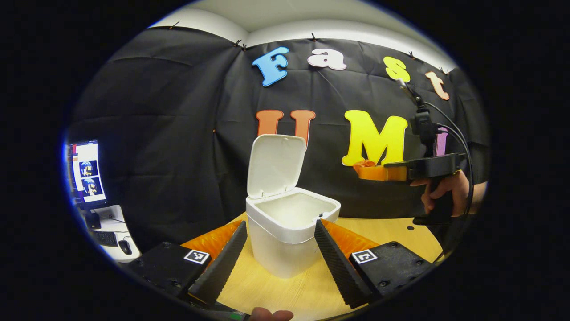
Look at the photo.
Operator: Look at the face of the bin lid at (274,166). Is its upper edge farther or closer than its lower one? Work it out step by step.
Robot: Normal (right, down, forward): x=0.69, y=0.30, z=-0.66
Result: closer
